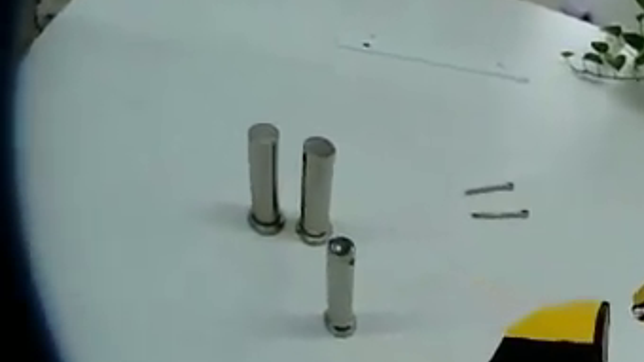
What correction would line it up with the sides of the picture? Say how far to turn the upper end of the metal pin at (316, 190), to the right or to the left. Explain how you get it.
Ends: upper (322, 137); lower (314, 244)
Result: turn it left by 4°
